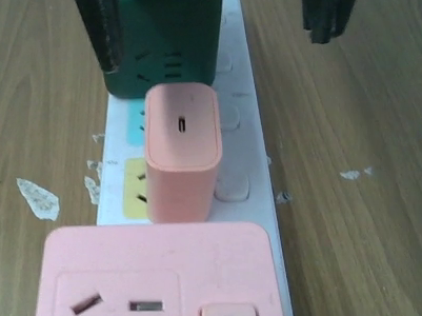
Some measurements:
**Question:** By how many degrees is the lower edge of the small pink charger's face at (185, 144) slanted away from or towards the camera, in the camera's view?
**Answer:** 39 degrees towards

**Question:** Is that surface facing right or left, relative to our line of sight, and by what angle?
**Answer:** 3 degrees right

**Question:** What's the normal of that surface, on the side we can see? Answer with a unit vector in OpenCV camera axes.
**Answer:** x=0.09, y=-0.60, z=-0.79

